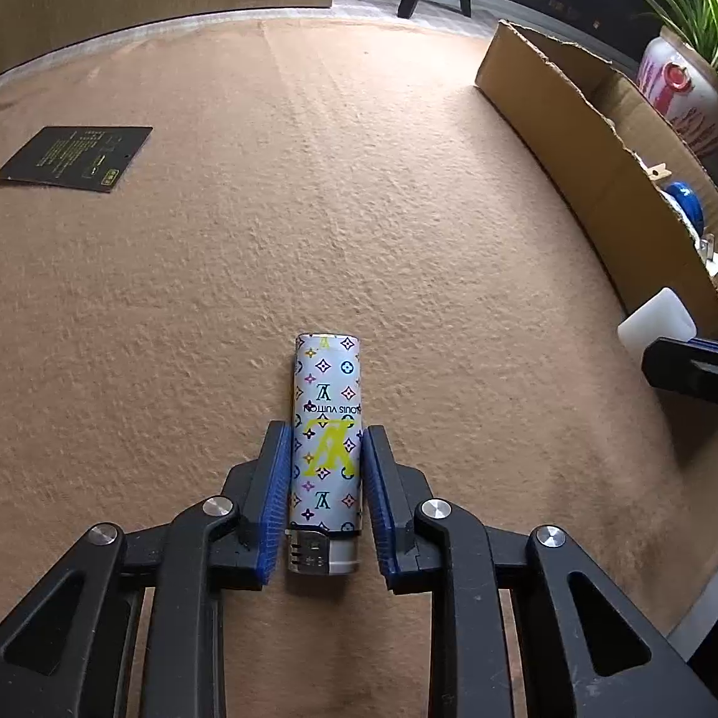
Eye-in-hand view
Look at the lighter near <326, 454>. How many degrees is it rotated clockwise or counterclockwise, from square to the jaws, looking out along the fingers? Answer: Clockwise by 3°.
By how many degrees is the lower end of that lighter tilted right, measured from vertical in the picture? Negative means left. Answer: -2
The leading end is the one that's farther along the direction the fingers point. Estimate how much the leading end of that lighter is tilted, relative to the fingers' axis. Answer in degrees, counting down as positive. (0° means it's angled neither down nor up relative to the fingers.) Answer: -50
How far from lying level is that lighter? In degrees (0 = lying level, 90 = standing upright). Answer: 2°.
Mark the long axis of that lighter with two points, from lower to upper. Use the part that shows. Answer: <322, 574> and <330, 333>
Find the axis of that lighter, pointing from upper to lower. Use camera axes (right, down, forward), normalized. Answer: [0.00, 0.93, -0.36]
